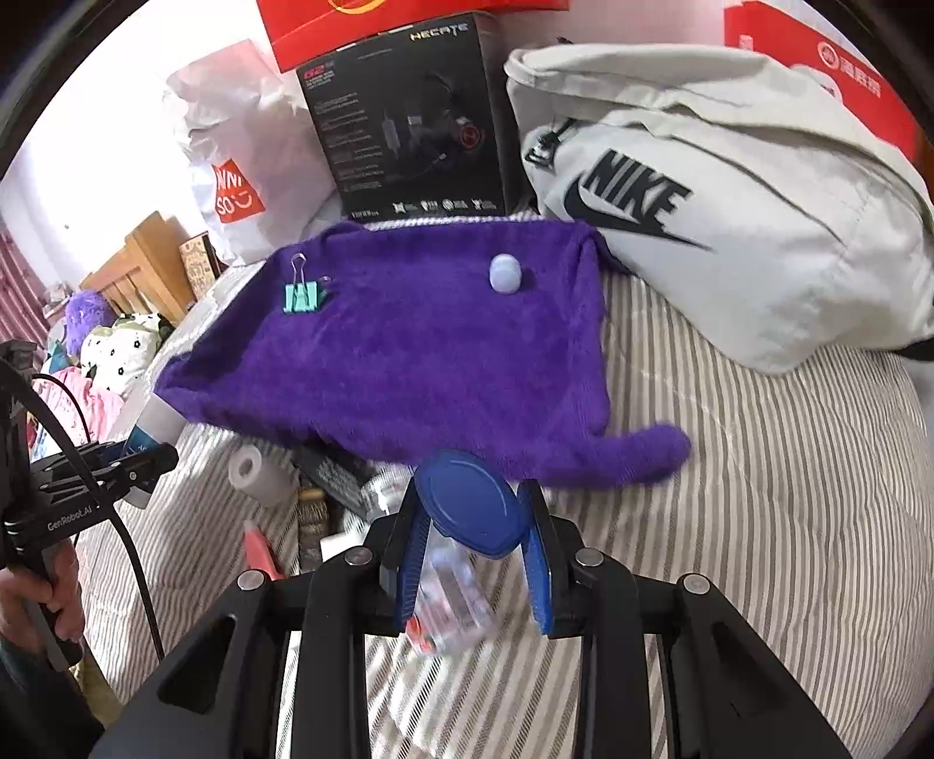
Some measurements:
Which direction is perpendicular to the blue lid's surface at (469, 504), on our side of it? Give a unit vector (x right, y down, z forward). x=0.00, y=-0.56, z=-0.83
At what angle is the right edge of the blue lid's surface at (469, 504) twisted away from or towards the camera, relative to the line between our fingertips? 1 degree away
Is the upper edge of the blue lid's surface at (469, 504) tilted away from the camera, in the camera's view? Yes
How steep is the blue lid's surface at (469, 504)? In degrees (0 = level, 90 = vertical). 11 degrees
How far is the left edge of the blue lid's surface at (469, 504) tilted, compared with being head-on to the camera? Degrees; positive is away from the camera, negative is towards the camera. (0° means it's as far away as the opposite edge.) 0
